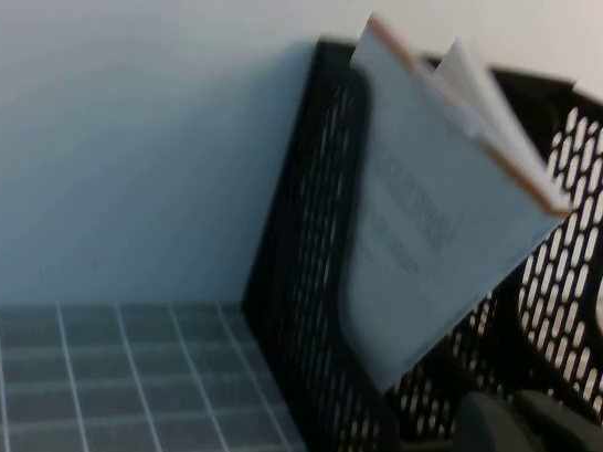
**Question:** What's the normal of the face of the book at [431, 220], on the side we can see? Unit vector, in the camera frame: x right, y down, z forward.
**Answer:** [-0.84, 0.01, -0.55]

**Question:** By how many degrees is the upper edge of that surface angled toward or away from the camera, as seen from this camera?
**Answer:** 0 degrees

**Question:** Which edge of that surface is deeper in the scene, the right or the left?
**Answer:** left

